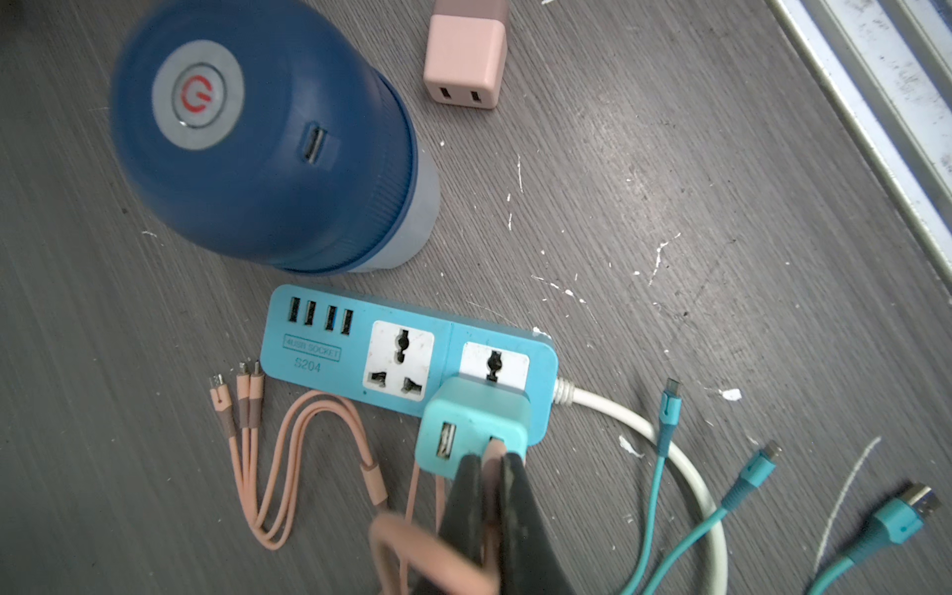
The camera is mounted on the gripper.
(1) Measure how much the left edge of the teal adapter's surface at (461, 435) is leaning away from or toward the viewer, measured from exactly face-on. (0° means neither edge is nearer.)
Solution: 12 degrees away
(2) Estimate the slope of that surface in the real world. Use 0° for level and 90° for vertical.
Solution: 12 degrees
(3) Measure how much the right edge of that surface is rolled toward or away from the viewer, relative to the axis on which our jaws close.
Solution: 8 degrees toward
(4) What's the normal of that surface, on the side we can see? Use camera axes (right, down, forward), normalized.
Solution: [-0.17, -0.21, -0.96]
